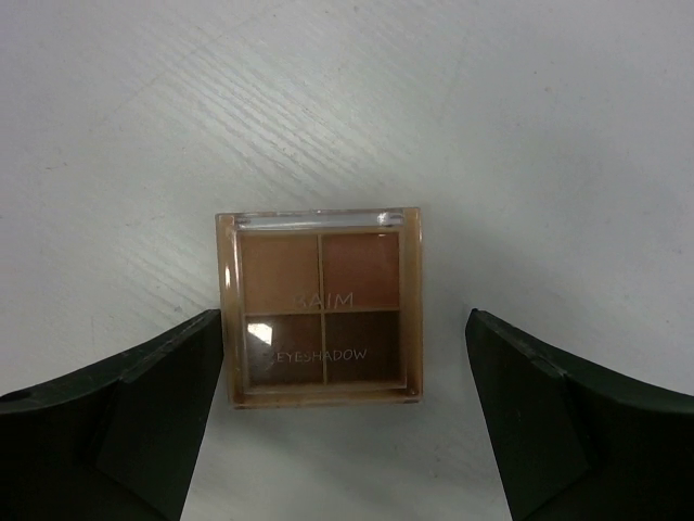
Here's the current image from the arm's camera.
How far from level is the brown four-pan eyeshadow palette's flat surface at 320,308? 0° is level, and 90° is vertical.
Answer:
1°.
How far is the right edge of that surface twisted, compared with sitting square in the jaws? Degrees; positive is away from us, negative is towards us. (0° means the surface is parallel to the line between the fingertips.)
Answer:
3
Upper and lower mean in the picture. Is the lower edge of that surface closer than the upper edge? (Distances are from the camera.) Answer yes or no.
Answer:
No.
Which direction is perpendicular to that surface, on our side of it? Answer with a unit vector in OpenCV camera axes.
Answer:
x=0.05, y=0.10, z=-0.99
